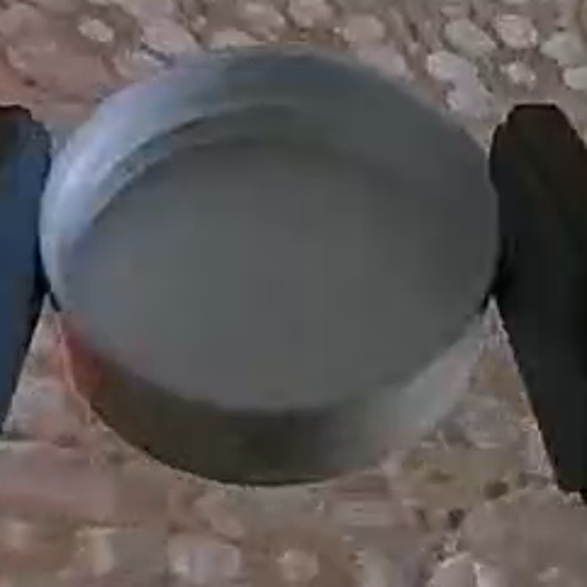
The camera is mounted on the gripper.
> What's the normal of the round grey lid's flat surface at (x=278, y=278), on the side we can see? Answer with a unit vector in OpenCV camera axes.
[-0.02, -0.54, -0.84]
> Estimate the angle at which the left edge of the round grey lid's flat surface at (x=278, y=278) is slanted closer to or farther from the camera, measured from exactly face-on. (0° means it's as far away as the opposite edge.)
Farther from the camera by 2°.
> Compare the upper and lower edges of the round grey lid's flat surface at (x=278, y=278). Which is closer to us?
The lower edge.
